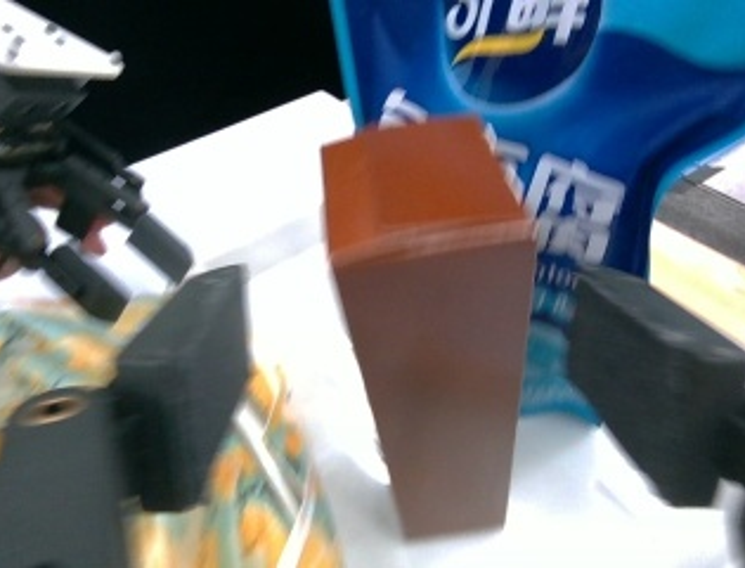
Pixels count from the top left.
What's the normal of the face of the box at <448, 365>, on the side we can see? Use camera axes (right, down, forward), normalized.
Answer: [0.08, 0.69, -0.72]
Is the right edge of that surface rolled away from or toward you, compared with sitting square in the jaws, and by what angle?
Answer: away from me by 5°
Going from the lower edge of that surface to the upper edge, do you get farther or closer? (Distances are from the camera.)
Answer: closer
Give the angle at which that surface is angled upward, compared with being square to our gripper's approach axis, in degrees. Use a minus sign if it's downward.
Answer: -26
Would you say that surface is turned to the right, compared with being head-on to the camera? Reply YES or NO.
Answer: YES
